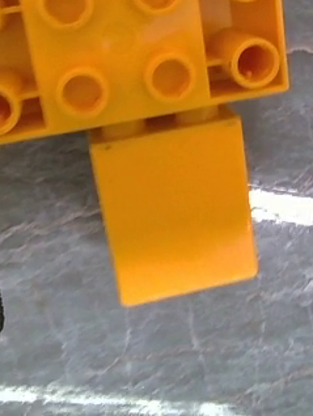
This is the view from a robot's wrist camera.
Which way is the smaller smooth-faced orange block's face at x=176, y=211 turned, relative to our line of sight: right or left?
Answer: right
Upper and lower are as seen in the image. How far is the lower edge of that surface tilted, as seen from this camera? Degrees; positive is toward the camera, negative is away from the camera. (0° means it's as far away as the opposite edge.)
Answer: -27
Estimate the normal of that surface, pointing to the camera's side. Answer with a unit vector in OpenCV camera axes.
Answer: (0.15, 0.44, -0.88)
